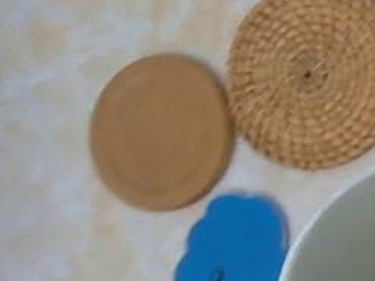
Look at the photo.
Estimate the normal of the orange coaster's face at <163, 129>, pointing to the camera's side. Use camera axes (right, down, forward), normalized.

x=-0.69, y=-0.07, z=-0.72

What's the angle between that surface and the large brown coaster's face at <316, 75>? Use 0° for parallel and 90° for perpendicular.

1 degree.

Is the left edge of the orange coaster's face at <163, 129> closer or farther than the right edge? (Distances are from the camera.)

Farther.

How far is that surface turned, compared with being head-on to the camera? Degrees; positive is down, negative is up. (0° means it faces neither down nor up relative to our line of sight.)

-7

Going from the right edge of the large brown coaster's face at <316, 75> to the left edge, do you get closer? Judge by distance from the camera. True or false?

False.

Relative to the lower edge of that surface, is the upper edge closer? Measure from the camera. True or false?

False.

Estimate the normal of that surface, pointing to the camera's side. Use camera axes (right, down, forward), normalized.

x=-0.69, y=-0.08, z=-0.72

